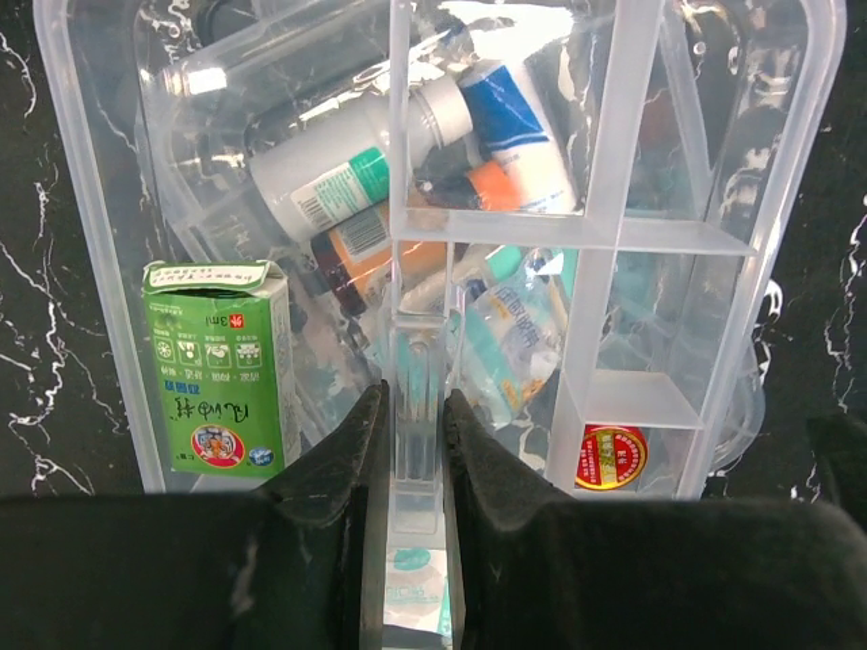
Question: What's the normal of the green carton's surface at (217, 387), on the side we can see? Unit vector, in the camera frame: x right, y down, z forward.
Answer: [0.25, 0.25, -0.93]

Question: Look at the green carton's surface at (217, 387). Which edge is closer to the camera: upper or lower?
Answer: the upper edge

